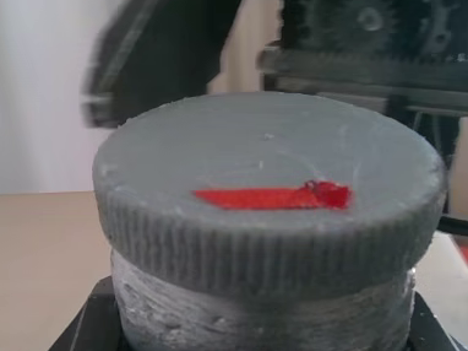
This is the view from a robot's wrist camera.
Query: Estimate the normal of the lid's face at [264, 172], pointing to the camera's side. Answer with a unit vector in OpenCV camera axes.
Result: x=0.03, y=-0.87, z=-0.48
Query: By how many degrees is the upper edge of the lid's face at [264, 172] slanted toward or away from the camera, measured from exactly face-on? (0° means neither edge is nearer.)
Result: Away by 62°
